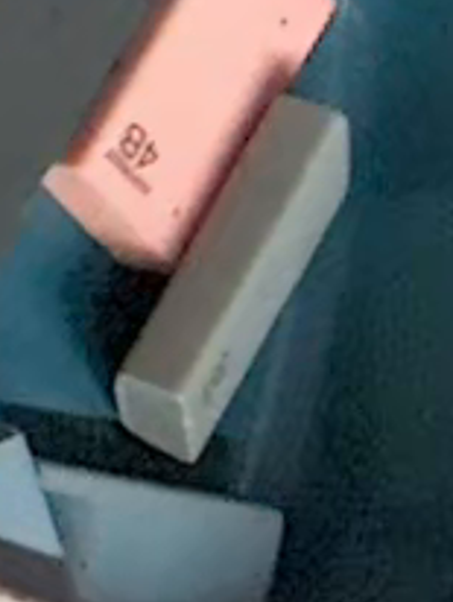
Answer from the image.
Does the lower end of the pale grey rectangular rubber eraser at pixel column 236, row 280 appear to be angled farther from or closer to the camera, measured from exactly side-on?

Closer.

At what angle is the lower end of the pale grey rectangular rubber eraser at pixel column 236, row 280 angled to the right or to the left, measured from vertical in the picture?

Left by 29°.

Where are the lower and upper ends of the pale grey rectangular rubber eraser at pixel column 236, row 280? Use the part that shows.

column 146, row 445 and column 330, row 108

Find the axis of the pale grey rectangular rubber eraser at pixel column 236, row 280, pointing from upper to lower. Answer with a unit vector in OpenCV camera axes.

(-0.42, 0.85, -0.31)

